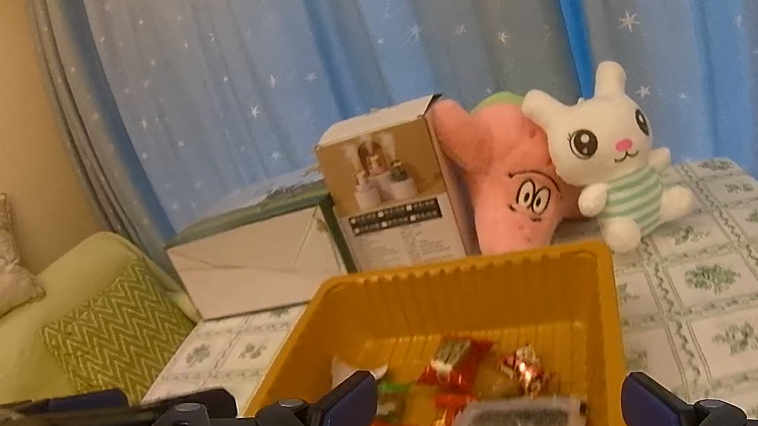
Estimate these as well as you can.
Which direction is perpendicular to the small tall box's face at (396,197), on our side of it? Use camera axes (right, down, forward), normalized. (-0.26, 0.41, -0.87)
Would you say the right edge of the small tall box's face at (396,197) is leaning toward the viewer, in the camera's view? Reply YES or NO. YES
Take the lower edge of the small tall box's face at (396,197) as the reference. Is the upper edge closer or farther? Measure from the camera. closer
